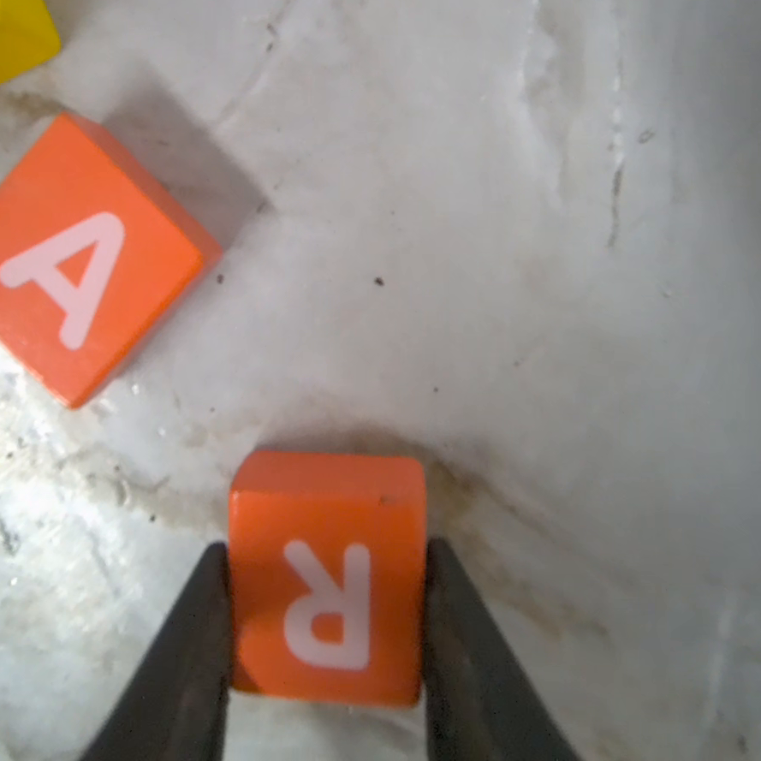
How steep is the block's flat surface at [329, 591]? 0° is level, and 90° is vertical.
3 deg
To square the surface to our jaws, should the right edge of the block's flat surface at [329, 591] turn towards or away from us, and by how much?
turn it away from us by 3 deg
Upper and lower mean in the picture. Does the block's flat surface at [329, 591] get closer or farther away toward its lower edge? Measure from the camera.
farther away
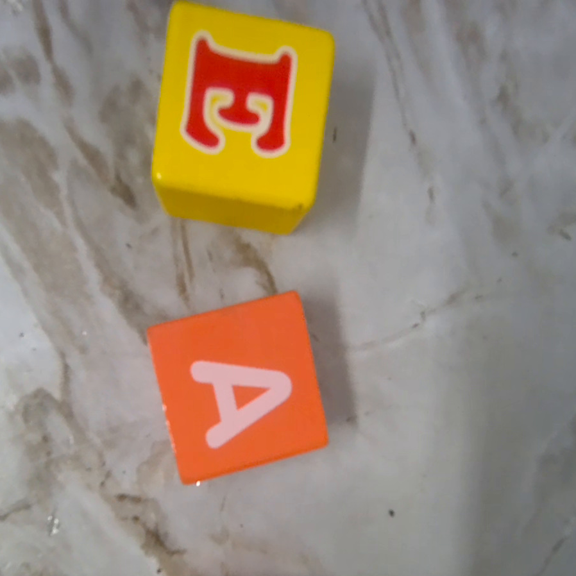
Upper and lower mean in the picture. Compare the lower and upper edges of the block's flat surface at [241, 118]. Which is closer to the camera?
lower
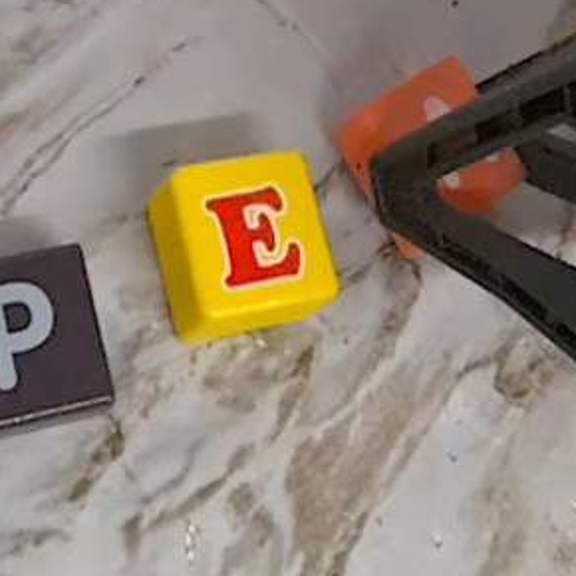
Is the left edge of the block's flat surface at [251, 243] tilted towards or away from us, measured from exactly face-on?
towards
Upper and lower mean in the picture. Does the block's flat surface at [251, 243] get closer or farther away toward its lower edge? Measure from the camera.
closer
